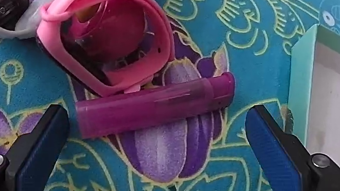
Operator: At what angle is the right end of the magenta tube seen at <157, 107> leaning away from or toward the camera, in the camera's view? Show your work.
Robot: Ends: right <236, 86>; left <77, 123>
Axis, left to right (right, down, forward): (0.92, -0.21, 0.34)
Result: 18 degrees away from the camera.
